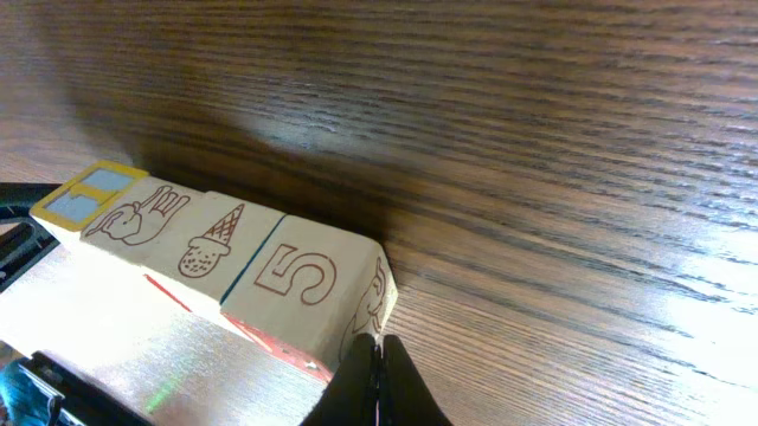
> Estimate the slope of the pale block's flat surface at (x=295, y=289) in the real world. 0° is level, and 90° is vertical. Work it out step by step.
Normal (right, down, forward): [-0.15, -0.60, -0.79]
Up: [-0.46, 0.48, -0.75]
Result: 68 degrees.
